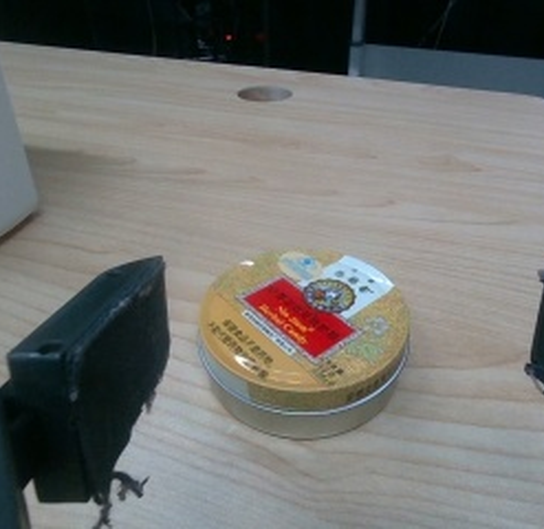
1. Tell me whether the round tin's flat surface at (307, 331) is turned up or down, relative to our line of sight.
up
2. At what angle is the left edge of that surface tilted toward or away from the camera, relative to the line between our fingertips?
toward the camera by 1 degree
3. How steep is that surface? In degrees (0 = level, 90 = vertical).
1 degree
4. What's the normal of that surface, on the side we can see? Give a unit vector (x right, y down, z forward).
x=-0.01, y=-0.80, z=-0.60
